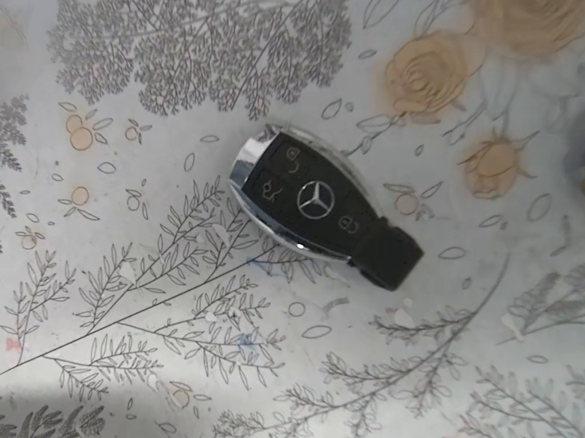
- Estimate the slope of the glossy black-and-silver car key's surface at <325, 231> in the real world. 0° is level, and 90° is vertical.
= 2°
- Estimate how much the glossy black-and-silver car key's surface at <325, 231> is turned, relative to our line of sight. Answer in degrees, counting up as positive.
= 1
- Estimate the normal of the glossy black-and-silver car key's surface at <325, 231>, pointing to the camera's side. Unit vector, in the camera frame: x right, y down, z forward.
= x=-0.01, y=-0.05, z=-1.00
